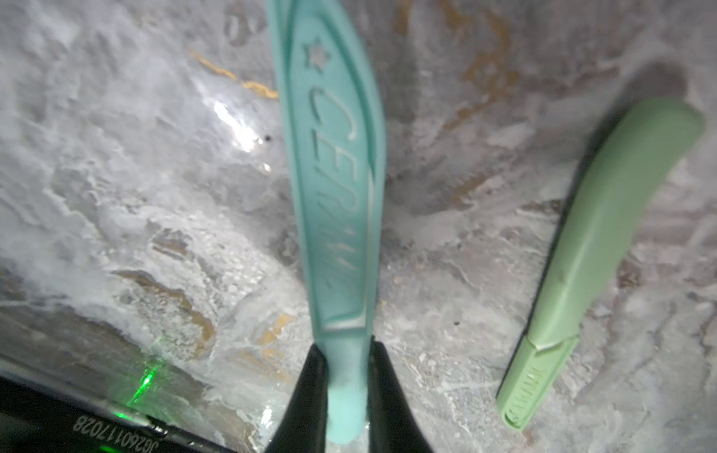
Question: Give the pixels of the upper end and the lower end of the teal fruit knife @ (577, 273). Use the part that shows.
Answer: (656, 98) and (508, 426)

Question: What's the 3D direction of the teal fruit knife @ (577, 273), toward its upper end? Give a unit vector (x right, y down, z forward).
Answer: x=-0.12, y=-0.81, z=-0.57

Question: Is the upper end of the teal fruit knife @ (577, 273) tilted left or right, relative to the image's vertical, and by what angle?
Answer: right by 24 degrees

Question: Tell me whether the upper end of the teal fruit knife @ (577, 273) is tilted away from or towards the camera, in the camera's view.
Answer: towards

